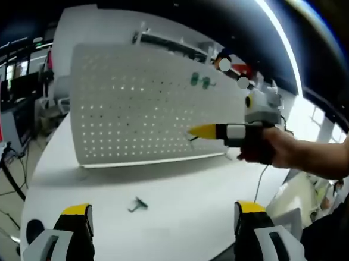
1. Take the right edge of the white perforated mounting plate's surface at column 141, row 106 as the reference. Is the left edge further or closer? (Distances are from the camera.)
closer
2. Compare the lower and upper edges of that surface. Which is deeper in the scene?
the lower edge
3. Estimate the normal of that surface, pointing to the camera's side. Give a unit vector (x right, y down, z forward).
[0.45, 0.46, -0.77]
